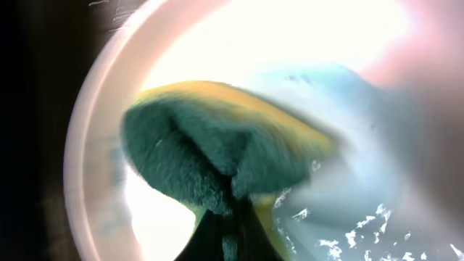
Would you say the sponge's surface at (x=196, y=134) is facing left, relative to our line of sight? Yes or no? yes
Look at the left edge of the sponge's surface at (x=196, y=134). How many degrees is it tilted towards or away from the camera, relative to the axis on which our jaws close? away by 13 degrees
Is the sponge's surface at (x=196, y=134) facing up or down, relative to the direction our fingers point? up
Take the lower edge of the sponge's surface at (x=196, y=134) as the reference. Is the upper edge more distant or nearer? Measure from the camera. nearer
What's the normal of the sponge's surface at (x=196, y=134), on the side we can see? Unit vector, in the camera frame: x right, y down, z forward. x=-0.22, y=0.18, z=-0.96
